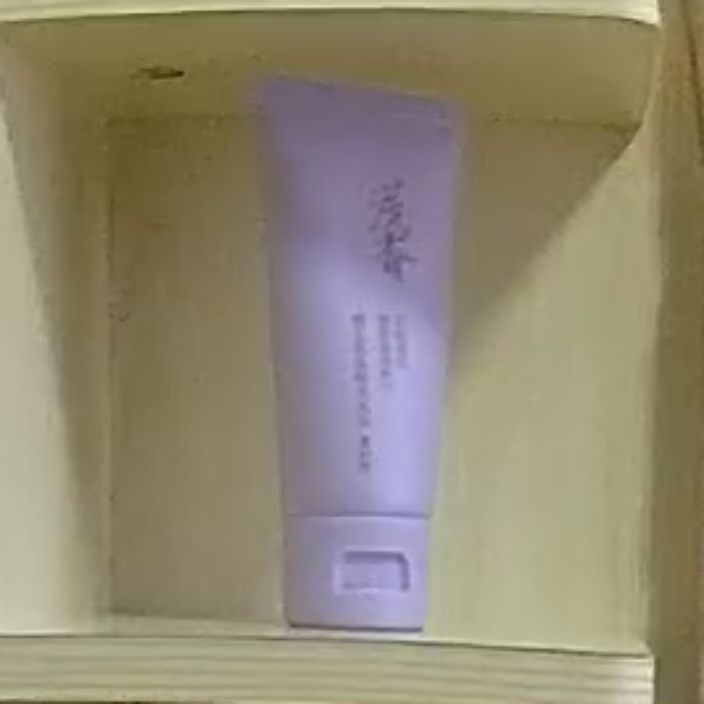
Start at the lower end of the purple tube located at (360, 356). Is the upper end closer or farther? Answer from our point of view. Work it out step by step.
Ends: upper (362, 79); lower (356, 636)
Axis, lower to upper (right, down, forward): (0.02, -0.99, 0.16)
Result: Farther.

